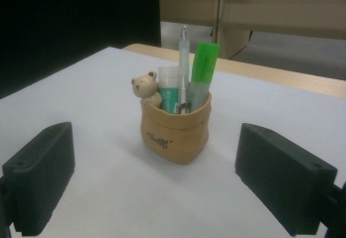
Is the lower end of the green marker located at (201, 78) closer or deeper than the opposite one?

deeper

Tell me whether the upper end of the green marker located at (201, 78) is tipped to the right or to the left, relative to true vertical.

right

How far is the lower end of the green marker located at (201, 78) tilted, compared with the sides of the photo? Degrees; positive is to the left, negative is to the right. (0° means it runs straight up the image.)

13

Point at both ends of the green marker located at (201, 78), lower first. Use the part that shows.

(193, 112) and (209, 43)

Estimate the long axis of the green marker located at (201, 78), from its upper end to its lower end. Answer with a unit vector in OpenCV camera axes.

x=-0.17, y=0.91, z=0.37

